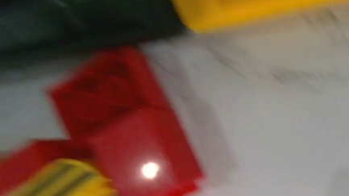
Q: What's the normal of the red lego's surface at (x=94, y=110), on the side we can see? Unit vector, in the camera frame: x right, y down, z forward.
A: x=-0.46, y=-0.09, z=-0.88
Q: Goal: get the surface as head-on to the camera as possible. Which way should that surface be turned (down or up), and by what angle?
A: turn it 3° down
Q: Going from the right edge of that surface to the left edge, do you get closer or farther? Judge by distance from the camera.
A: farther
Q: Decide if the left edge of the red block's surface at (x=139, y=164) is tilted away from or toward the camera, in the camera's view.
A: away
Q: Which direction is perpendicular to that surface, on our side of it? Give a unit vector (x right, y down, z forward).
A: x=-0.41, y=-0.08, z=-0.91
